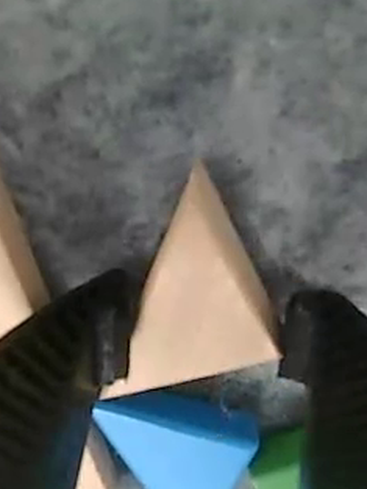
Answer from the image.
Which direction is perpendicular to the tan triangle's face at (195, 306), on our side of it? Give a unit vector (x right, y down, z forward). x=-0.18, y=0.52, z=-0.84
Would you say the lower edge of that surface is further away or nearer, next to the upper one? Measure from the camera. further away
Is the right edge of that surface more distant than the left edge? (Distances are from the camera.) nope
